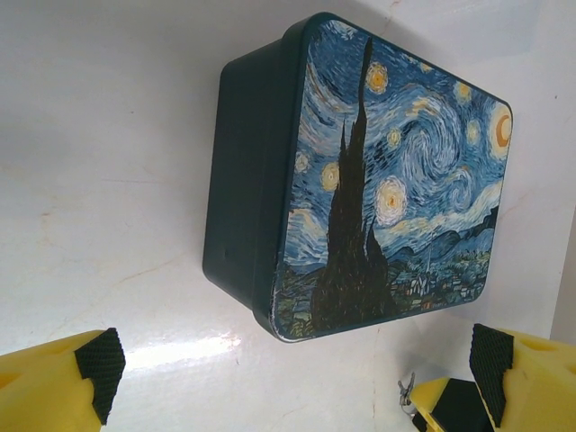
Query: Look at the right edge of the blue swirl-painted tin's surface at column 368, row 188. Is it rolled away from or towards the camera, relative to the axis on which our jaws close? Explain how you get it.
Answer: Normal (right, down, forward): x=0.57, y=0.15, z=-0.81
Line between the fingertips: x=1.00, y=-0.01, z=-0.02
Result: Away from the camera
